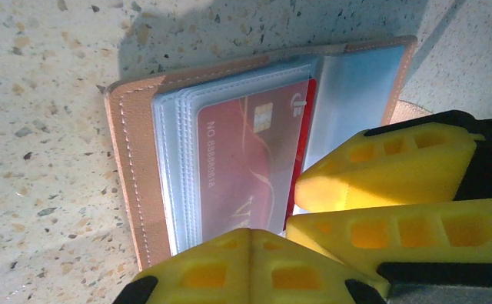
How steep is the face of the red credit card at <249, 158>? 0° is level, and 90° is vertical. 3 degrees
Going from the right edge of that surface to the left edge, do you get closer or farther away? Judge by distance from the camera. Closer
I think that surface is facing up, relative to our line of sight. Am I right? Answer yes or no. No
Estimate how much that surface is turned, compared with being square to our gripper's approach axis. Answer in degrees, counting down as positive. 4
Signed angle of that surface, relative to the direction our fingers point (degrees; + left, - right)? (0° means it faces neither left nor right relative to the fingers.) -38
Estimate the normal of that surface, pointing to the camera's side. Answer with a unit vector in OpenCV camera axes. [0.60, 0.44, -0.66]
